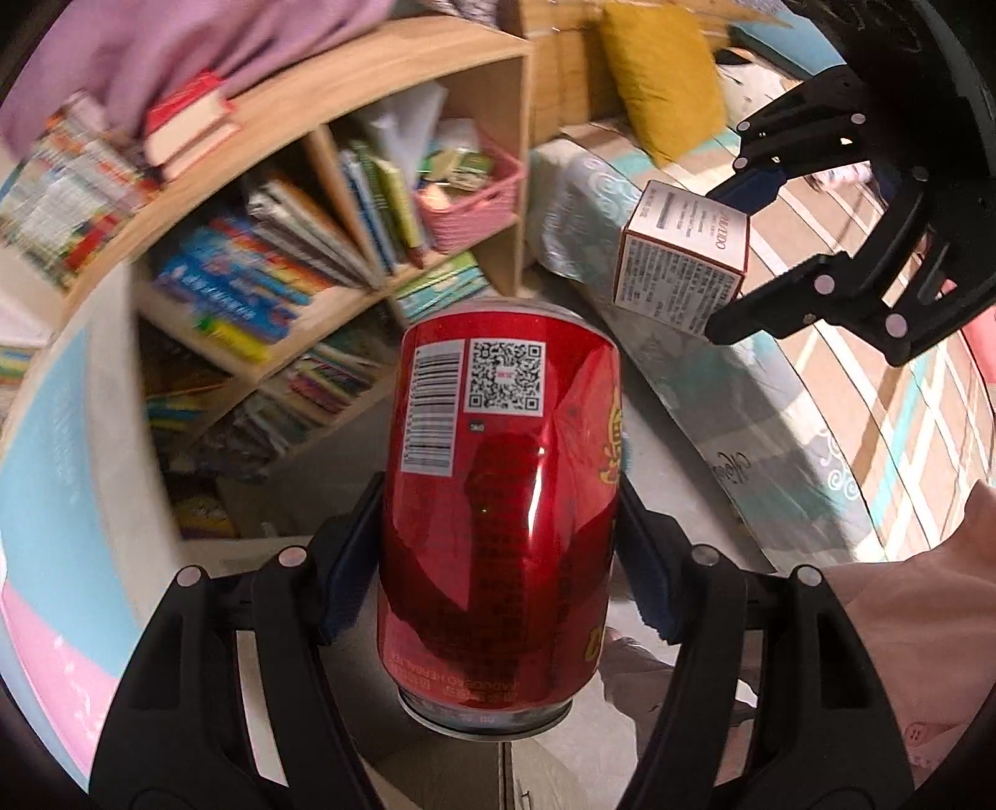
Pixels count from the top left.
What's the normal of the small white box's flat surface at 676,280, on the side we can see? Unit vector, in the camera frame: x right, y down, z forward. (-0.45, 0.80, -0.40)
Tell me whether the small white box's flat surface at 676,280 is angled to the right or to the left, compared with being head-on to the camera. to the left
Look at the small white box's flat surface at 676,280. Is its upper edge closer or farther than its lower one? closer
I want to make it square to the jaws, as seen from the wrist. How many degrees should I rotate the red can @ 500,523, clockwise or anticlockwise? turn it anticlockwise by 6°
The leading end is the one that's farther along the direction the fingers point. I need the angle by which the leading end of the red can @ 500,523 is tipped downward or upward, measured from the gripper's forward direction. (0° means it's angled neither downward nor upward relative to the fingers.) upward by 61°
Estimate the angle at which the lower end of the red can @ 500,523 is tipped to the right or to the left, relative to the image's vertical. to the left by 5°
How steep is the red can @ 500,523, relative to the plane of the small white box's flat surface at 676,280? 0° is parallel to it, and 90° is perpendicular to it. 64°
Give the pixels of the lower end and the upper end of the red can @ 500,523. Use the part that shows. 478,740 and 520,300
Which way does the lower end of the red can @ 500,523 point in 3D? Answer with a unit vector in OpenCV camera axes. (-0.09, 0.98, -0.20)
